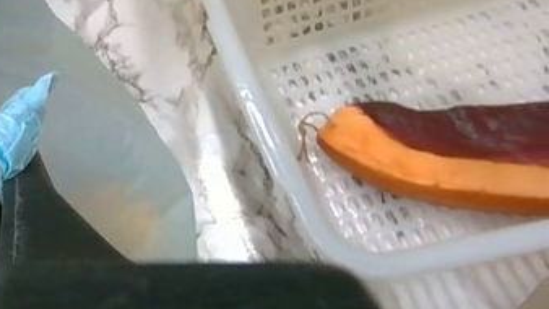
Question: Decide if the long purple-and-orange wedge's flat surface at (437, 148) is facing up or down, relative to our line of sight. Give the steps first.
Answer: Normal (right, down, forward): x=0.06, y=-0.61, z=-0.79
Result: up

